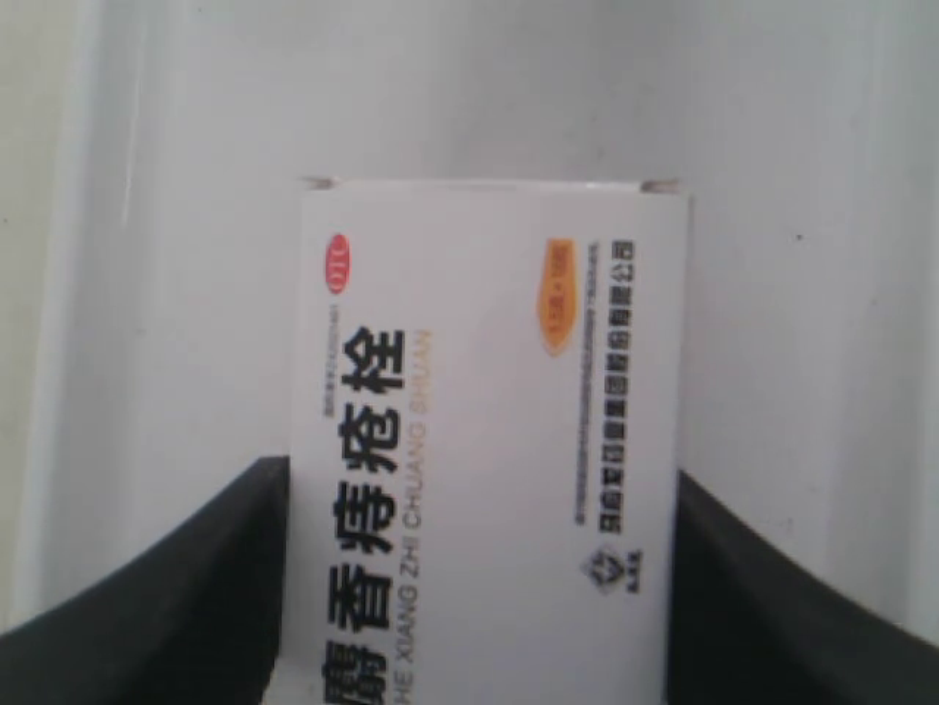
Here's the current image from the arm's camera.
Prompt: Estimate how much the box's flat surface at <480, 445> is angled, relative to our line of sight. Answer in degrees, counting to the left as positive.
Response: 10

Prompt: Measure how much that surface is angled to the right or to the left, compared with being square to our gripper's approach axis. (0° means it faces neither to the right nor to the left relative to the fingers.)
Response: left by 12°

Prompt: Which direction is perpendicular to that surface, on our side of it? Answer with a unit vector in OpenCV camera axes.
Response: (-0.19, -0.01, -0.98)

